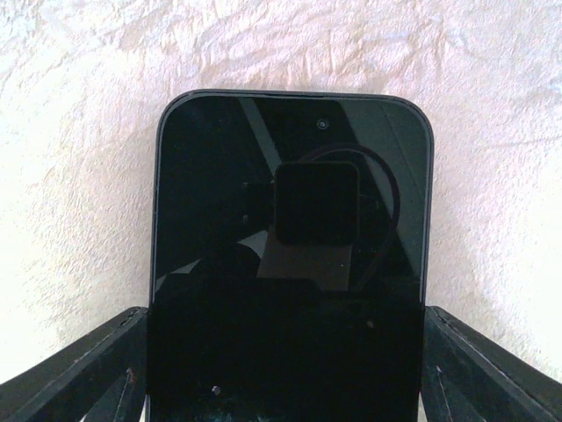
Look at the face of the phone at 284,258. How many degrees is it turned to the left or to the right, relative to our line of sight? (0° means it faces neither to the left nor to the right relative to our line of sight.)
0 deg.
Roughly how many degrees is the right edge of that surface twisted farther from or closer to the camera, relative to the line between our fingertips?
0 deg.
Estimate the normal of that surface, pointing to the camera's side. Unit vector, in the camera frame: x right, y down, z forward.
(-0.01, -0.02, -1.00)
